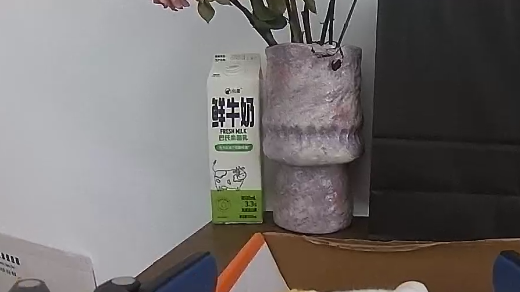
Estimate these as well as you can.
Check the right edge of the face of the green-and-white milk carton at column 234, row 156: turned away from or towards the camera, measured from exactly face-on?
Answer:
Towards the camera.
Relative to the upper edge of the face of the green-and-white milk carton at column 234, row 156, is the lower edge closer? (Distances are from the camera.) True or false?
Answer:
False.
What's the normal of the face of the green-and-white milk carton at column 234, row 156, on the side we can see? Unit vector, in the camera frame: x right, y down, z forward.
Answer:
[-0.11, 0.13, -0.99]
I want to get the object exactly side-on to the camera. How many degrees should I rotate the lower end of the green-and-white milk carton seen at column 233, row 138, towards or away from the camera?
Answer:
Turn it towards the camera by 6°.
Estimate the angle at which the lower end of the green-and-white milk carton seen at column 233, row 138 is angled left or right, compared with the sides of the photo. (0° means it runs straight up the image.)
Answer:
Right by 2°.
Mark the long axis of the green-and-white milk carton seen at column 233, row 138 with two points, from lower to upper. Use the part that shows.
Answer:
column 237, row 224 and column 233, row 52
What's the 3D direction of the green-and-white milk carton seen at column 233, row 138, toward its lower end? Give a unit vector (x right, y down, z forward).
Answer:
[0.02, 0.99, 0.12]
